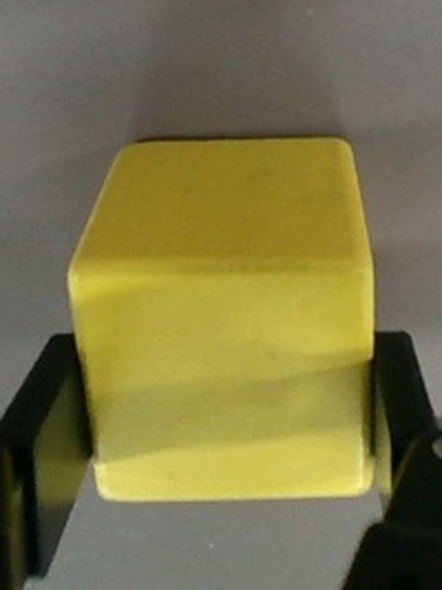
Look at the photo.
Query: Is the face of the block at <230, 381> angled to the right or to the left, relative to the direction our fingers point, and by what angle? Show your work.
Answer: Normal (right, down, forward): [-0.10, 0.51, -0.85]
Fingers: [0.06, -0.37, 0.93]
Result: 2 degrees left
